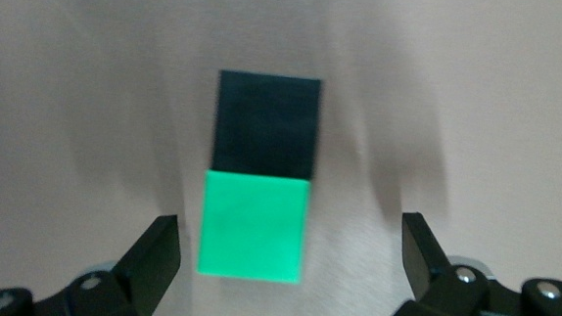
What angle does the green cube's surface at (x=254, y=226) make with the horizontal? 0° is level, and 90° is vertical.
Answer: 1 degree
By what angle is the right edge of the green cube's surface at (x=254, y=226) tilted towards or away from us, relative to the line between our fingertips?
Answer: 1 degree towards
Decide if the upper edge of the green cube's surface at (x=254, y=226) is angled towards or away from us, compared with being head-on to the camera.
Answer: towards
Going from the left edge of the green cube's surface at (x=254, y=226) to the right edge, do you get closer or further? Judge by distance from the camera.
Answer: closer
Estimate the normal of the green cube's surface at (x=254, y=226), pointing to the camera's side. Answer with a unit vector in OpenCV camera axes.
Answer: x=-0.09, y=0.18, z=-0.98
